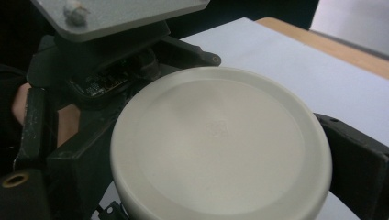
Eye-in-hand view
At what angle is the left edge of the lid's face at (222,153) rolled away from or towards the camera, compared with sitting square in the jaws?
1° towards the camera.
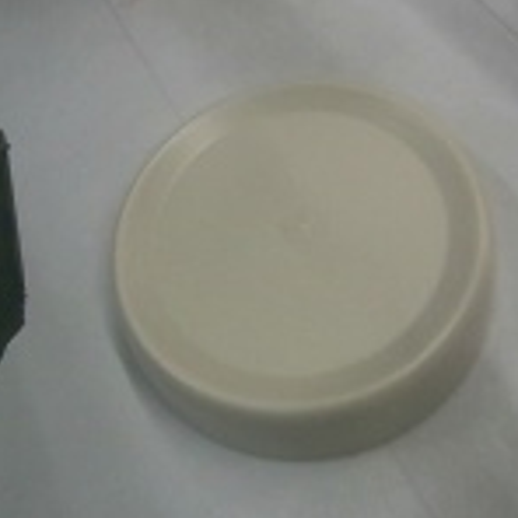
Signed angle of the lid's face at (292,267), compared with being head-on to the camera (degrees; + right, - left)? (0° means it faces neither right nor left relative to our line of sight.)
-8
